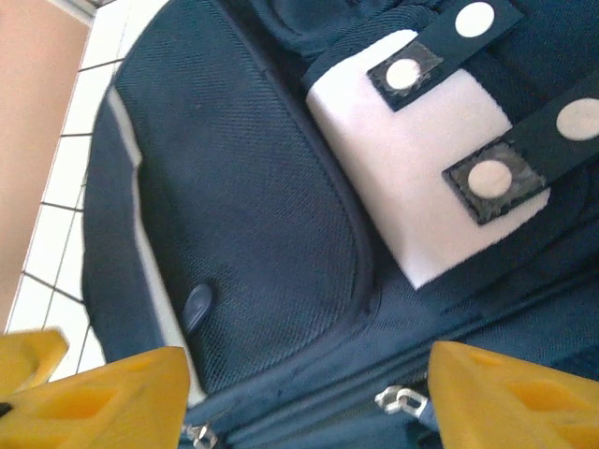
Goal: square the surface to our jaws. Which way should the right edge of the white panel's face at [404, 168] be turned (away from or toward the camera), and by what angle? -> turn it away from the camera by 28°
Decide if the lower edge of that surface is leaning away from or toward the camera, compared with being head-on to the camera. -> toward
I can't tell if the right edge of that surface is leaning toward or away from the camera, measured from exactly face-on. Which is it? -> toward
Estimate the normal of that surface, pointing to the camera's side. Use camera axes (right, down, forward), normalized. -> [-0.48, -0.21, -0.85]
